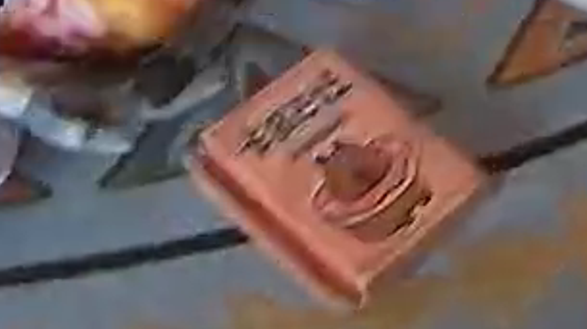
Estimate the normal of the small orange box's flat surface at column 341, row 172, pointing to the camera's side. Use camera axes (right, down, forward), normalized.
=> [-0.07, -0.38, -0.92]
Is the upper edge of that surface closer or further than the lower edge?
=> further
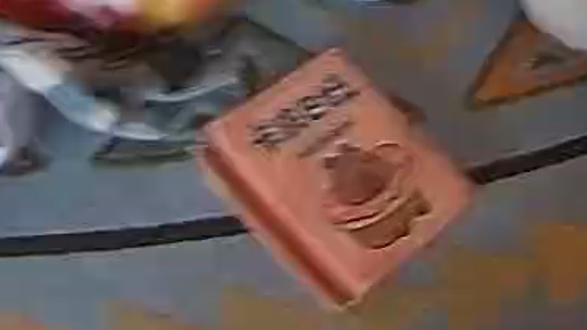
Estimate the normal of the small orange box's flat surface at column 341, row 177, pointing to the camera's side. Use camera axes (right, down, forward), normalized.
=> [0.15, -0.34, -0.93]
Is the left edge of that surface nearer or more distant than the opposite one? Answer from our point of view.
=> nearer
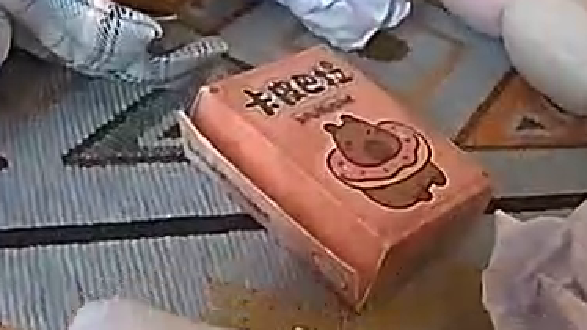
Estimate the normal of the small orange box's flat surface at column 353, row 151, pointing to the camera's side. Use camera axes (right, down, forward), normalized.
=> [0.24, -0.73, -0.64]
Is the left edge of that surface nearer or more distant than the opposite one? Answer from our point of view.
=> nearer
